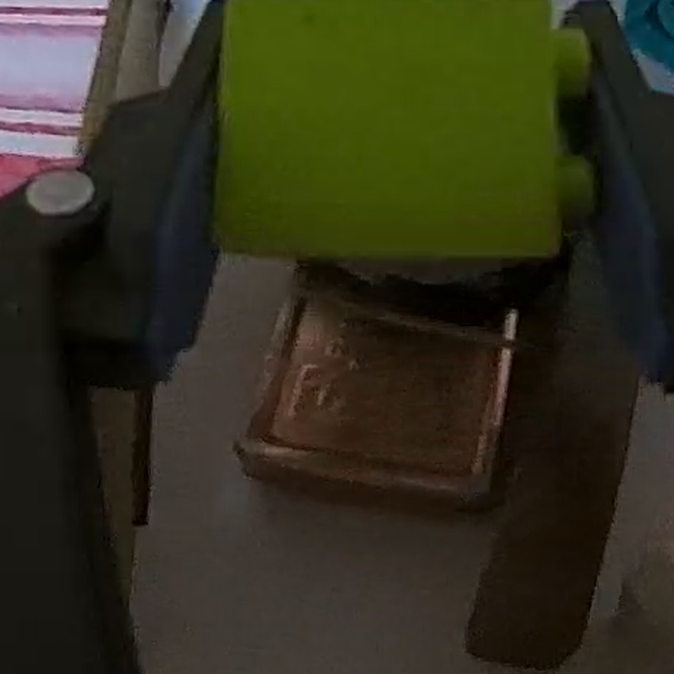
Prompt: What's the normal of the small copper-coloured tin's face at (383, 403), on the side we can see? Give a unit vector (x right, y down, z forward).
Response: (-0.10, -0.41, -0.90)

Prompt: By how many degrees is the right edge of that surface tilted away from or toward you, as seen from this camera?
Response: 4 degrees toward me

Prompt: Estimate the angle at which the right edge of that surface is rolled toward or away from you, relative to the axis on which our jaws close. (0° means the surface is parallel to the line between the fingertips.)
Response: 3 degrees toward me

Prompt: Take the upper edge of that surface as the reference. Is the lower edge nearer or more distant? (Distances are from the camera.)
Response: Nearer

